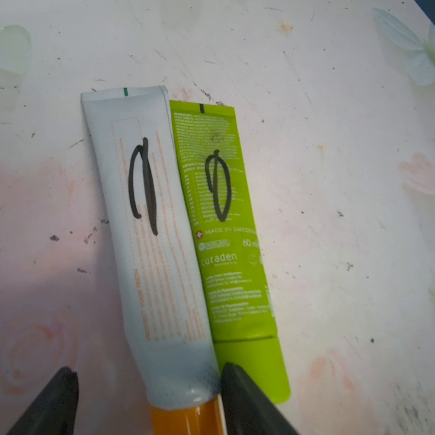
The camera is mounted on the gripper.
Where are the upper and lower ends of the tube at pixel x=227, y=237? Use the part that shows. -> x=197, y=91 and x=260, y=403
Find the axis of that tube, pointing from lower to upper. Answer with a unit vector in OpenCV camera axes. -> x=-0.18, y=-0.90, z=0.39
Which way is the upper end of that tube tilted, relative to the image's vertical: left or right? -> Left
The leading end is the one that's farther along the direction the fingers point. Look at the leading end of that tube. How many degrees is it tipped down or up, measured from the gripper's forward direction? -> Up by 40°
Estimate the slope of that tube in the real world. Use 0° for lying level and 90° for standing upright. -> 8°
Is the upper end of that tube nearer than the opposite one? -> Nope
